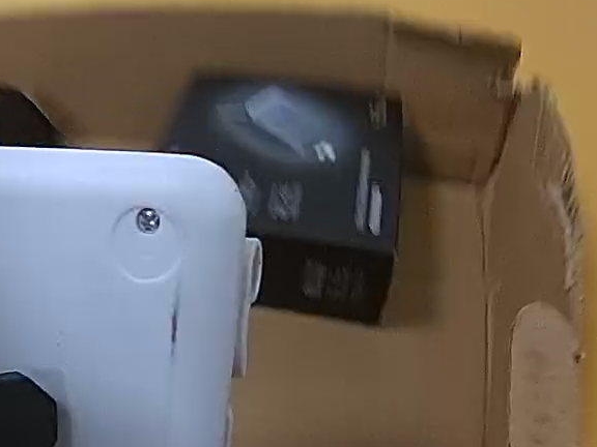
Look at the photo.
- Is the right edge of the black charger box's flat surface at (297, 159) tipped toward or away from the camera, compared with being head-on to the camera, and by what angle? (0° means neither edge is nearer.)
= Away by 3°.
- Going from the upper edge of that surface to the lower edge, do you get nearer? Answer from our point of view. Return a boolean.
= True
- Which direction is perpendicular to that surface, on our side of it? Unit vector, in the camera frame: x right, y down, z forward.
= x=0.04, y=-0.69, z=-0.72
